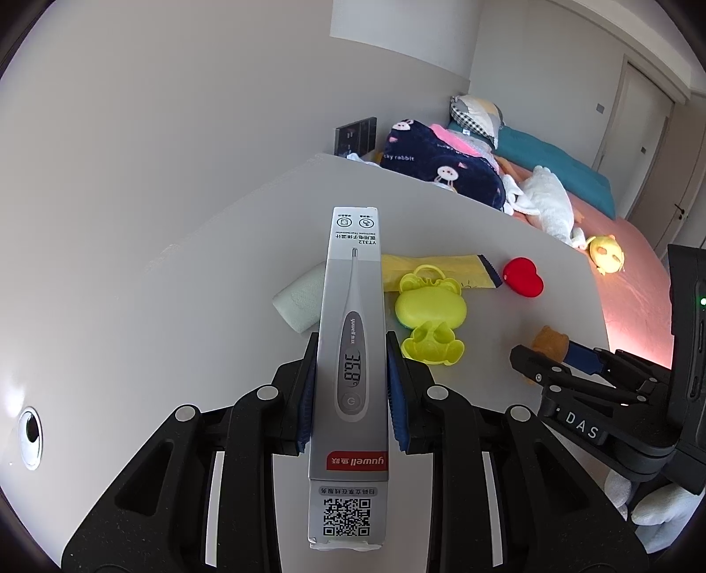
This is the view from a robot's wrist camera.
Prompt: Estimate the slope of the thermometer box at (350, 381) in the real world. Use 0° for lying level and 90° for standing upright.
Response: 7 degrees.

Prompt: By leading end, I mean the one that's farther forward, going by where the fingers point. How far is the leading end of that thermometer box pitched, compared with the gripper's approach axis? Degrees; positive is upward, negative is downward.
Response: 38

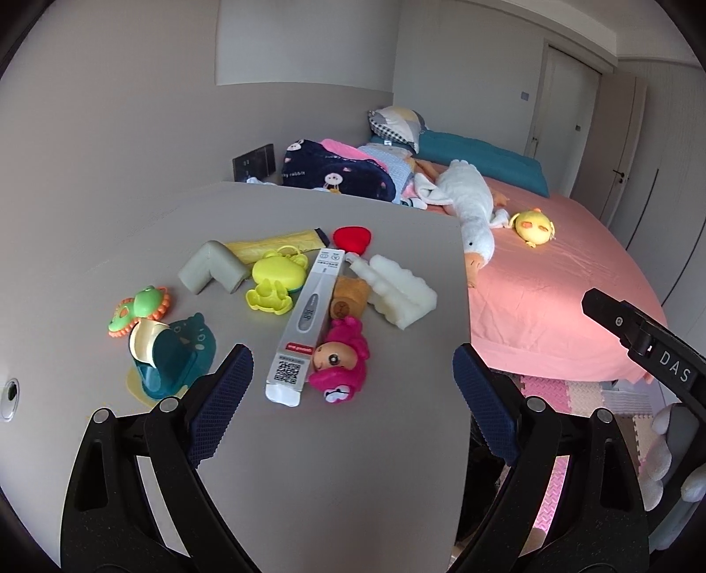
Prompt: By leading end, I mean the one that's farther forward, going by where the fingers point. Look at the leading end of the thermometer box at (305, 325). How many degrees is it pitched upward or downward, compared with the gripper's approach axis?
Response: 25 degrees upward.

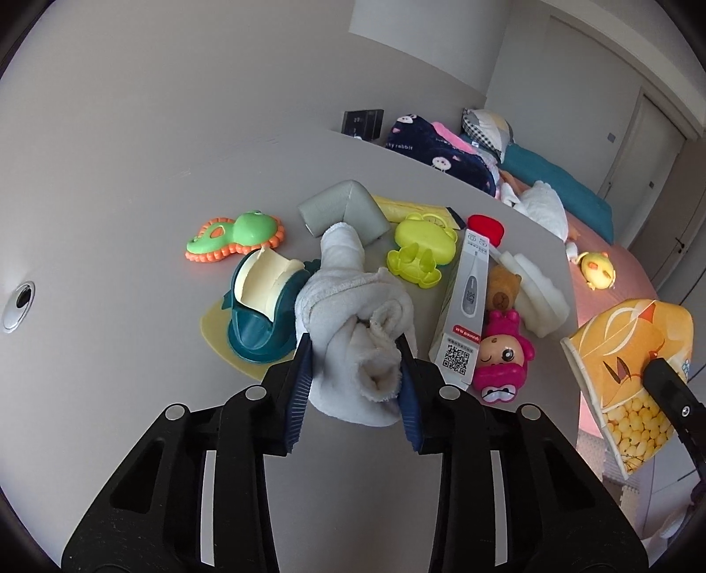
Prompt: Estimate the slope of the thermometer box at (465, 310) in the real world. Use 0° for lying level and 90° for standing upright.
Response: 0 degrees.

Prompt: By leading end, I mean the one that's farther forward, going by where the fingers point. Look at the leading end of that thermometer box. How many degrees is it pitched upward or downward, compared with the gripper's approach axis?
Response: 26 degrees upward.

